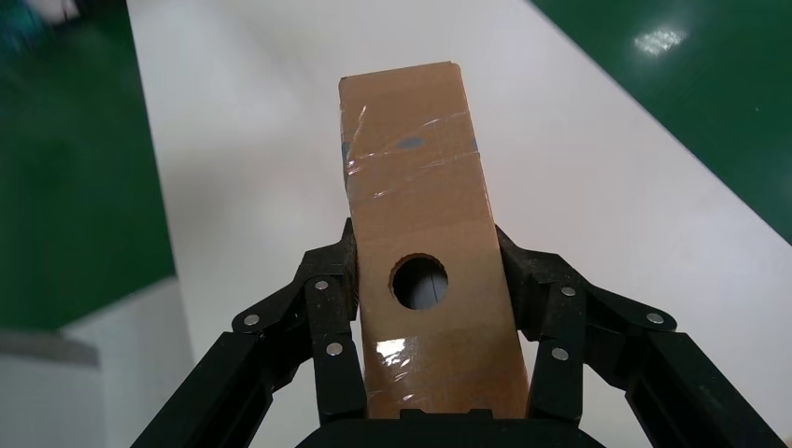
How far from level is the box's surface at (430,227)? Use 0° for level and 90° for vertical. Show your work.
Normal (right, down, forward): [-0.05, -0.36, -0.93]
Up: [-0.12, -0.42, -0.90]
Result: 5°
